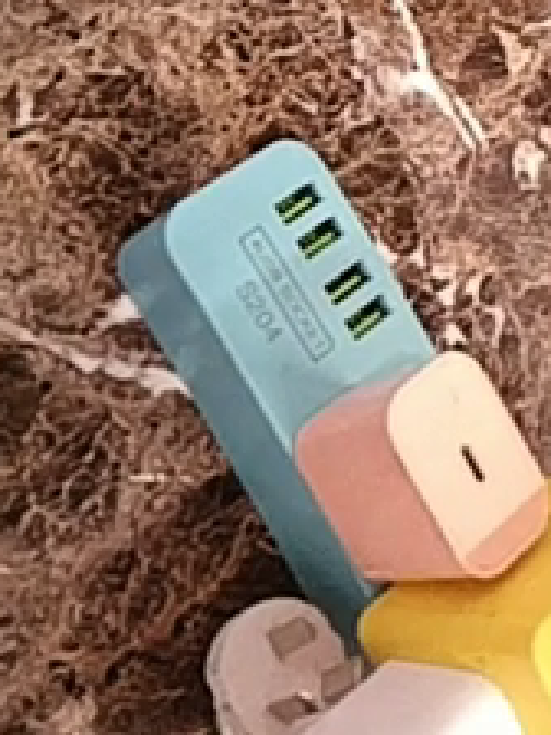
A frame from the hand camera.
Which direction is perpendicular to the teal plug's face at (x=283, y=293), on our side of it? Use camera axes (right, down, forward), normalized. x=0.46, y=-0.15, z=-0.88
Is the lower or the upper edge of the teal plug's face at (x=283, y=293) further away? upper
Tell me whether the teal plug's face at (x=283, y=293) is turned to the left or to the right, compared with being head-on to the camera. right
